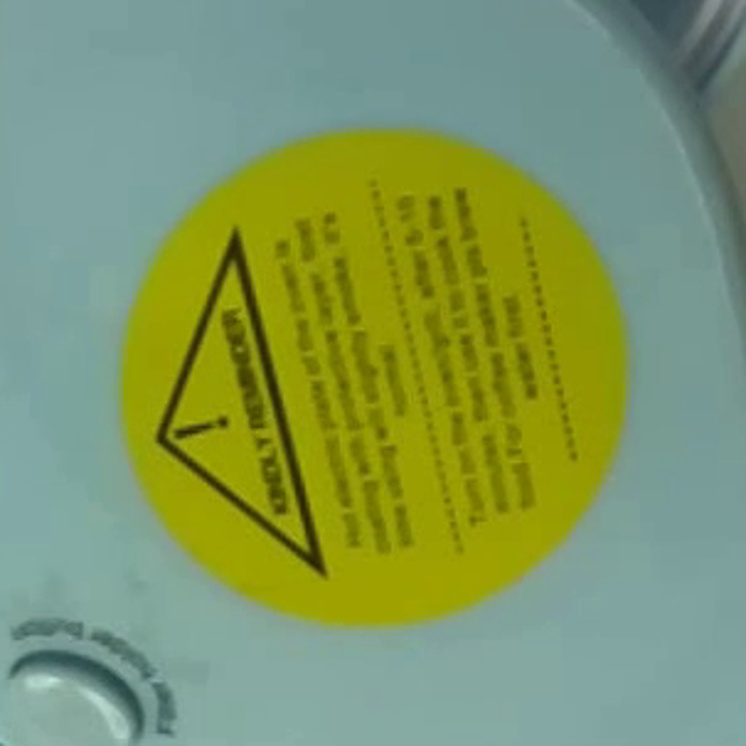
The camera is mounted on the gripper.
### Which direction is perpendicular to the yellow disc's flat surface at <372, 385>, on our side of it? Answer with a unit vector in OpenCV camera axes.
[0.03, 0.15, -0.99]

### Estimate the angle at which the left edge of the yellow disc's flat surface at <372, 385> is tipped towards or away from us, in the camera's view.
towards us by 2 degrees

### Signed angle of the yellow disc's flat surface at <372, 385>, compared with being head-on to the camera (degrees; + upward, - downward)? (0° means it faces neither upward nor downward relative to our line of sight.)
-9

